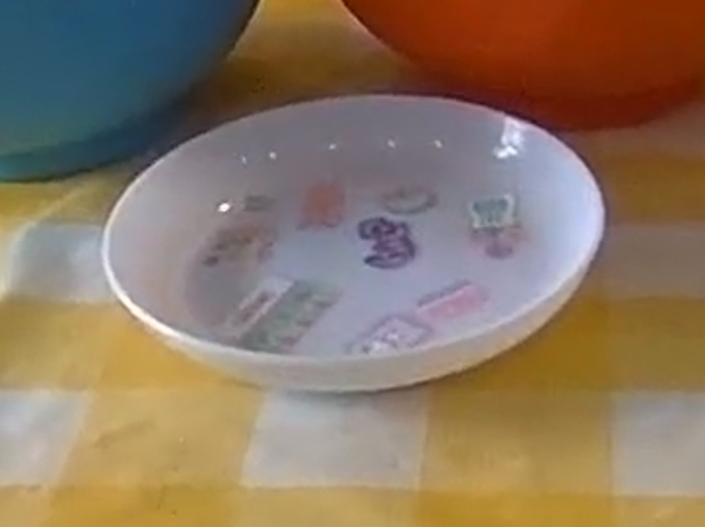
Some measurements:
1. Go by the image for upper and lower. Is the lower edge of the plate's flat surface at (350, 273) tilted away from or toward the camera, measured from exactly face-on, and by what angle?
57 degrees toward
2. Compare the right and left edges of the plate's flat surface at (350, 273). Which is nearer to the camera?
Right
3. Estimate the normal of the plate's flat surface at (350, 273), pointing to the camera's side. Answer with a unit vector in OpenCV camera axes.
[-0.10, -0.84, -0.54]
